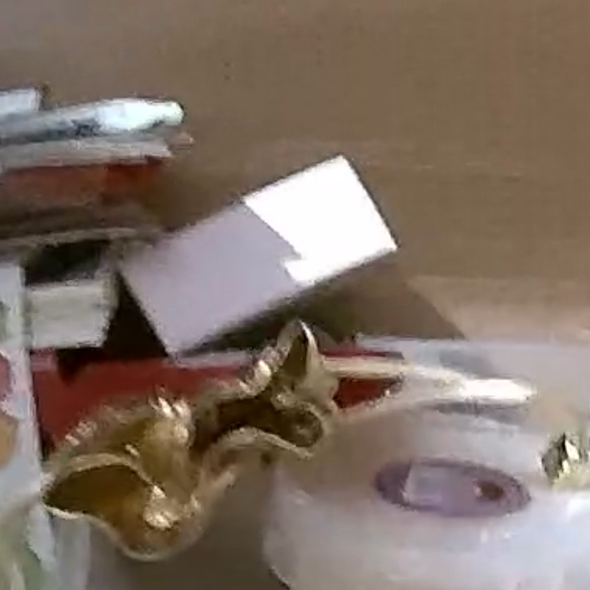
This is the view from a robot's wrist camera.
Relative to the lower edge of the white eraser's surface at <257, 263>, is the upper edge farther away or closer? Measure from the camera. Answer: farther away
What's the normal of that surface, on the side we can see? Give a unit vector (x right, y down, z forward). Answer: (0.12, -0.12, -0.99)
